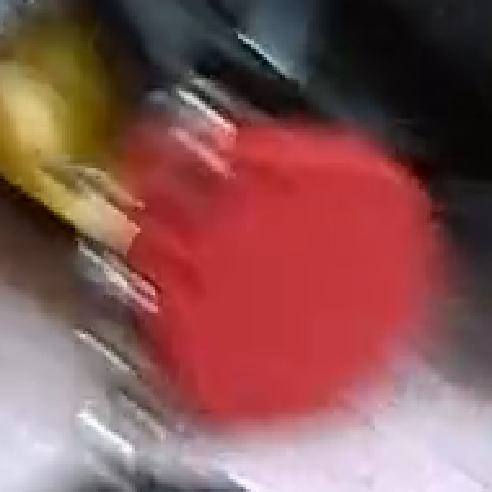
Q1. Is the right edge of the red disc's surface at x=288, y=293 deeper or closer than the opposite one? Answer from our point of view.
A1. deeper

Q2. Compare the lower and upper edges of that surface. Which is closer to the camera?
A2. the upper edge

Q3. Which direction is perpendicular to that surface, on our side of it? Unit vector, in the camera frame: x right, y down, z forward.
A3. x=0.30, y=0.32, z=-0.90

